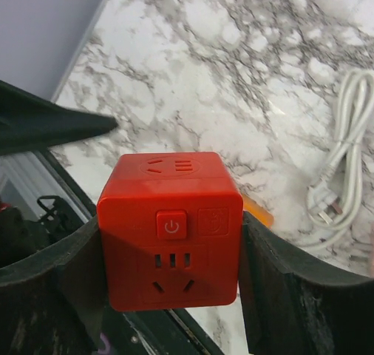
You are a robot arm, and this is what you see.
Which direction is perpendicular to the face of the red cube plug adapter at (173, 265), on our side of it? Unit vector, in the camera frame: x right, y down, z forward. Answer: [0.06, 0.28, -0.96]
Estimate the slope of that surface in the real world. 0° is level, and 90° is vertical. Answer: 36 deg
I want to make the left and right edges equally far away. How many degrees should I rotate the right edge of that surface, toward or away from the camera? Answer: Turn it toward the camera by 1 deg
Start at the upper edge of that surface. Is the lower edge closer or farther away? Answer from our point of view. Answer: Farther away
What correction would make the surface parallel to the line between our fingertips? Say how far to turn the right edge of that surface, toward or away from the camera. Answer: Turn it toward the camera by 5 deg
